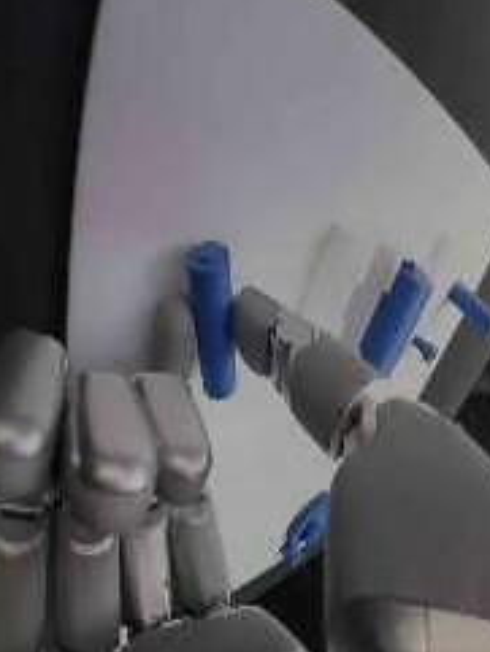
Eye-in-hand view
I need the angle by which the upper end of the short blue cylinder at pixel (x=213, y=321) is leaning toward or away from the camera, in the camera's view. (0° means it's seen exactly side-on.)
40 degrees toward the camera.
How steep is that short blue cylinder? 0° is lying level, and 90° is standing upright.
2 degrees.
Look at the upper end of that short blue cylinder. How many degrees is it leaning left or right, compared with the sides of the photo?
6 degrees left.
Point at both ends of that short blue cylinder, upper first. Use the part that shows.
(x=205, y=242) and (x=220, y=398)
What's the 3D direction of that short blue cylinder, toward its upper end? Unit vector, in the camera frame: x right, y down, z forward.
[-0.04, -0.77, -0.64]
